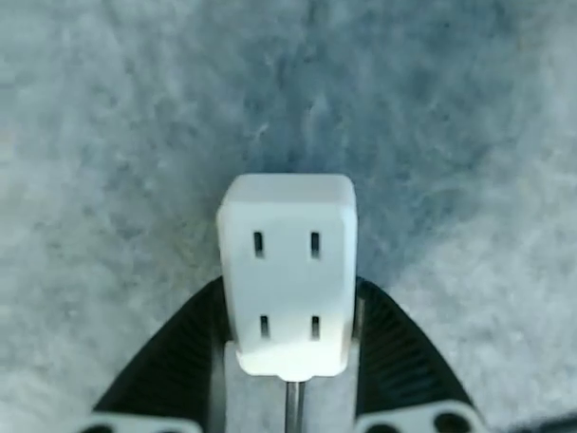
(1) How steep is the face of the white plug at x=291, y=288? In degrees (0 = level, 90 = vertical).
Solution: 7°
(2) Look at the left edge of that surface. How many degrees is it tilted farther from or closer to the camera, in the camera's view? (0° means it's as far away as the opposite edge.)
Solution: 6° farther from the camera
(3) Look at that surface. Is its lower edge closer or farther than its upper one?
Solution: farther
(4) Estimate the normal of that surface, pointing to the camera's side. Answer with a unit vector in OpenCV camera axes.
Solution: (-0.09, 0.46, -0.88)
